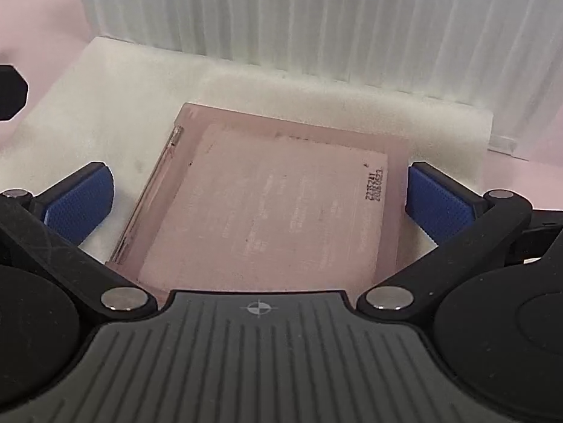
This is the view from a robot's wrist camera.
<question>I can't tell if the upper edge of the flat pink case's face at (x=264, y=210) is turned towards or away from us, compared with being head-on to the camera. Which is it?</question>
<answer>Away.</answer>
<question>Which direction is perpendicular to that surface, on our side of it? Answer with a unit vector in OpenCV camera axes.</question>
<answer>(-0.04, -0.42, -0.91)</answer>
